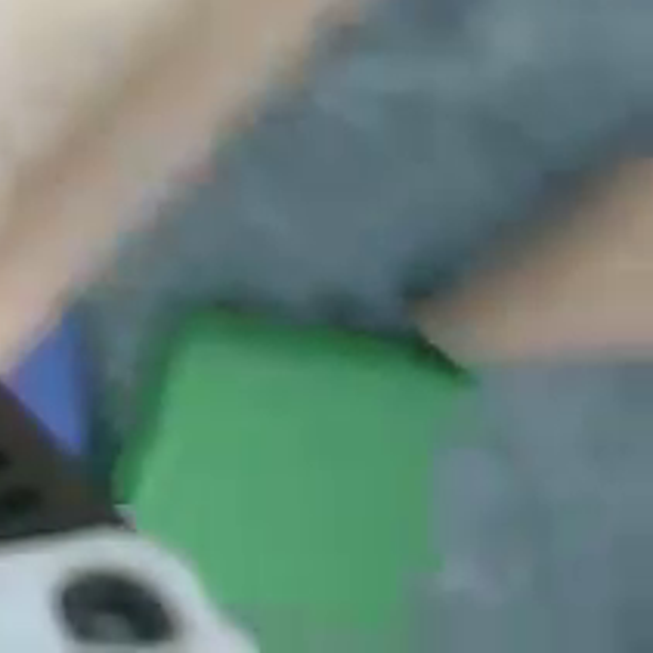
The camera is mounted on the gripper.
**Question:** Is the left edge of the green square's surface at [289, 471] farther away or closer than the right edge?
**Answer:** closer

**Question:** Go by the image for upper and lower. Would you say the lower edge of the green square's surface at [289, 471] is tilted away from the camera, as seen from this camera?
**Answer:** yes

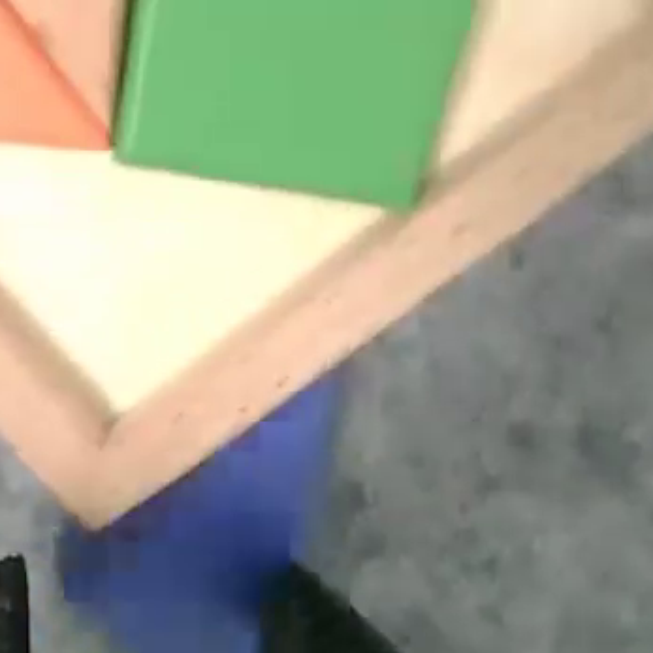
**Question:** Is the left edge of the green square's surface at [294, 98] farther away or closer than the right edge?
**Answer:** closer

